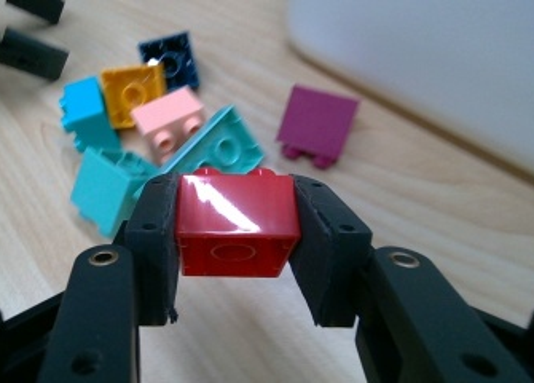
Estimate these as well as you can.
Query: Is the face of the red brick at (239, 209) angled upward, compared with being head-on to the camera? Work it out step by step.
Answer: Normal (right, down, forward): x=0.16, y=-0.53, z=-0.83
Result: yes
